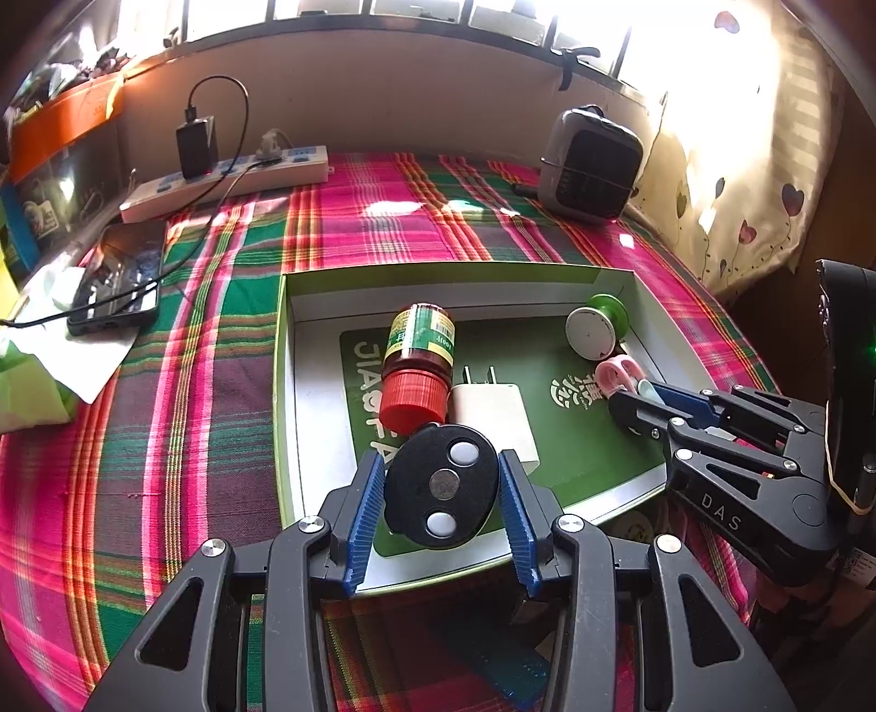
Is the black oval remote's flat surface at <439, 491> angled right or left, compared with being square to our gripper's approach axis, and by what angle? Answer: 7° left
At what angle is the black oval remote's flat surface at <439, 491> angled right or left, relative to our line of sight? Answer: 4° left
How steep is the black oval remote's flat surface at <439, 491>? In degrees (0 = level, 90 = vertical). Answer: 21°
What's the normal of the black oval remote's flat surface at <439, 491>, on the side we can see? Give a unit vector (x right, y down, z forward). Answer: (-0.08, -0.41, -0.91)
